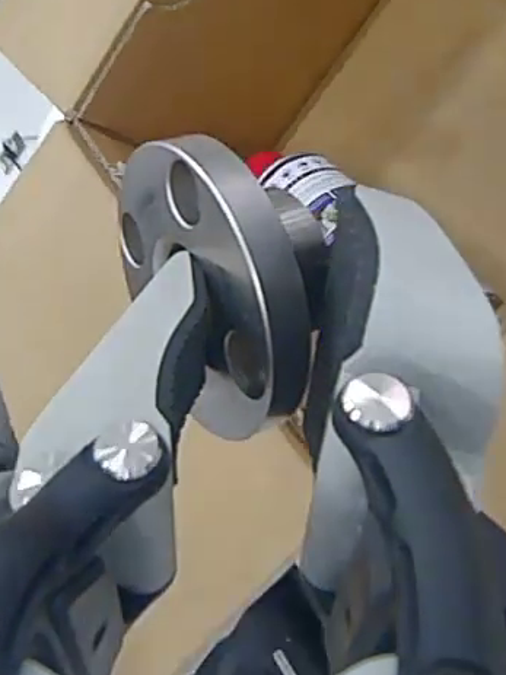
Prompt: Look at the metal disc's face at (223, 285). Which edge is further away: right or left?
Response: The left edge.

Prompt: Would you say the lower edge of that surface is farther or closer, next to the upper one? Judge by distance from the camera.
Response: Farther.

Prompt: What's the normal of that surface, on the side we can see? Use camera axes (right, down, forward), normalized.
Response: [-0.81, 0.27, -0.52]

